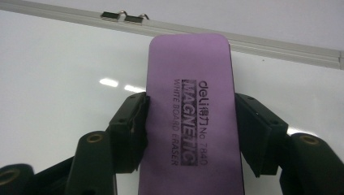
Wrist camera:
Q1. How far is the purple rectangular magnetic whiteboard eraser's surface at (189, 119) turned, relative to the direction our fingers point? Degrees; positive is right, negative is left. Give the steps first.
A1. Normal (right, down, forward): (-0.07, -0.31, -0.95)
Fingers: (-0.01, -0.31, 0.95)
Result: -5

